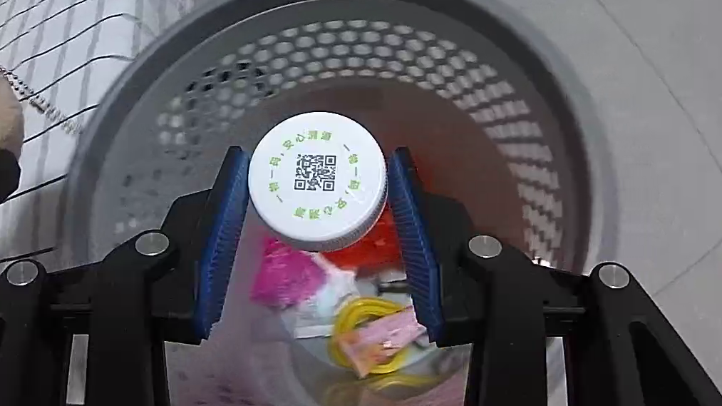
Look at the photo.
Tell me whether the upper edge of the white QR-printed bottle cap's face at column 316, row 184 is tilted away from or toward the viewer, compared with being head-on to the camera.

Away.

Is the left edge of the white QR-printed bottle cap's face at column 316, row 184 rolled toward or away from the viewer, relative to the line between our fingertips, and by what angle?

6° away.

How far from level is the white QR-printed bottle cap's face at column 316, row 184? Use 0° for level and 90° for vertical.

10°.

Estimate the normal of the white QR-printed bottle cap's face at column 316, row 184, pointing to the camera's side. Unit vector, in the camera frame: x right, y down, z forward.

(-0.02, -0.30, -0.95)

